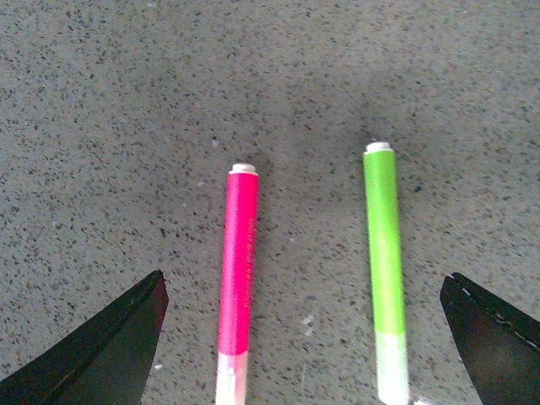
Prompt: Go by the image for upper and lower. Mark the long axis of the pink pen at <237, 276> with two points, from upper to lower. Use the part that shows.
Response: <244, 163> and <229, 404>

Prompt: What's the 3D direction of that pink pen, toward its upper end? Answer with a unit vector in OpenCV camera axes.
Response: (0.06, -0.99, 0.08)

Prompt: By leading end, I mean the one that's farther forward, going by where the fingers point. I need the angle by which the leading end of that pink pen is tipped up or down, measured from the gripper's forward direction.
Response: 56° up.

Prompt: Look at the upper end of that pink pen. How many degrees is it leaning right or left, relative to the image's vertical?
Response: 4° right.

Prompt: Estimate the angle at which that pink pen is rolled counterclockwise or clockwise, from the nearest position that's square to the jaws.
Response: 3° clockwise.

